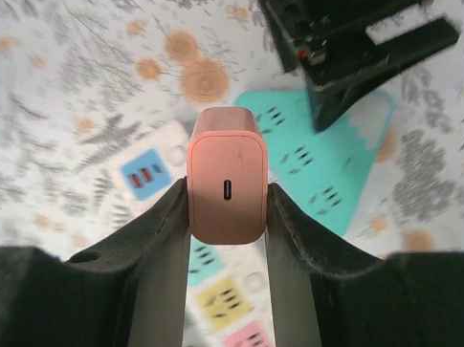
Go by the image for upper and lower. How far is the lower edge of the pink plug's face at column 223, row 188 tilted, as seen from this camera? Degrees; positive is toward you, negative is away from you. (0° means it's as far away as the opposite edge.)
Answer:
-16
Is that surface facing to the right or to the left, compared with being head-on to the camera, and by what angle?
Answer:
0 deg
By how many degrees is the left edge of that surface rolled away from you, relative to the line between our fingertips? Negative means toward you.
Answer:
-1
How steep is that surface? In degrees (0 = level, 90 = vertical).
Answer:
16 deg
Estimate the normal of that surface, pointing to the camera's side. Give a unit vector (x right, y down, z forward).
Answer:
(0.01, 0.24, -0.97)
